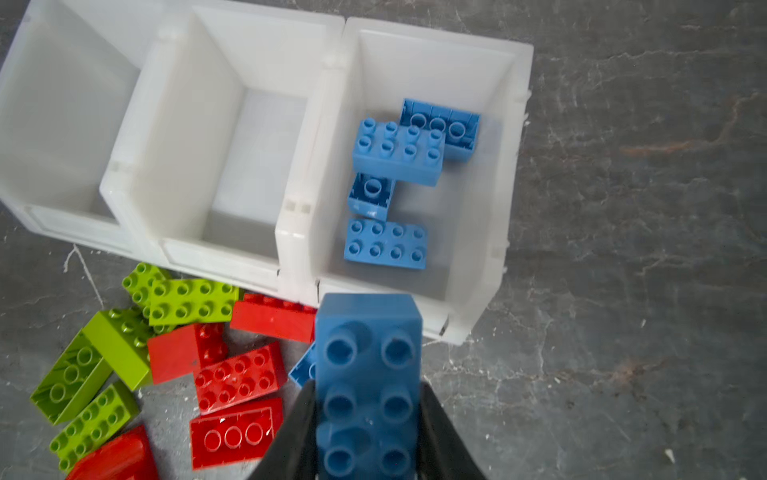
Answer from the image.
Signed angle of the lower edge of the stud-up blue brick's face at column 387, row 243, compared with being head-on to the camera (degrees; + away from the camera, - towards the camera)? -7
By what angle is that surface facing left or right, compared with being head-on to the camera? Right by 2°
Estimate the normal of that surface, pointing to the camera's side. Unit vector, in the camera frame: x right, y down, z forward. [0.01, -0.13, -0.99]
